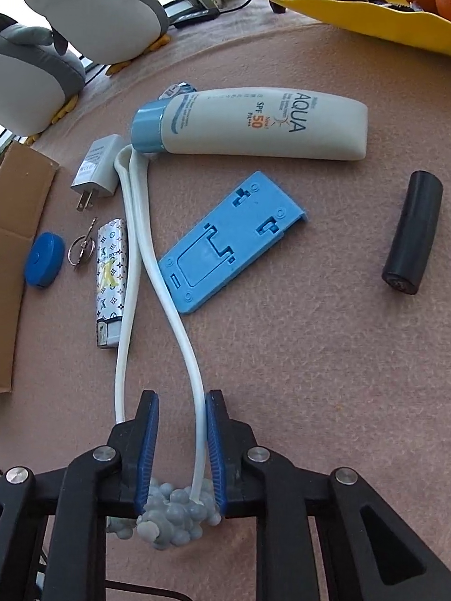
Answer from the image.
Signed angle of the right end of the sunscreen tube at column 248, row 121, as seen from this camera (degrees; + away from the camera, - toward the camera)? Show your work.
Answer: Ends: right column 367, row 135; left column 129, row 130
Axis, left to right (right, down, forward): x=0.88, y=0.27, z=-0.39
Result: -27
